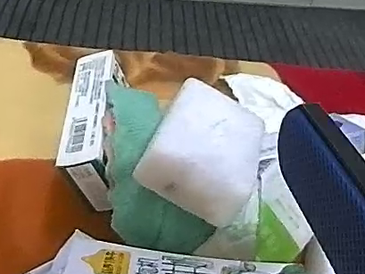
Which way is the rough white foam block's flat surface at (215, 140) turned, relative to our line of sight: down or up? Up.
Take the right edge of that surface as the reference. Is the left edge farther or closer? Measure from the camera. Closer.
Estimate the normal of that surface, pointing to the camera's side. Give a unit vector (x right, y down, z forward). (0.47, -0.70, -0.54)
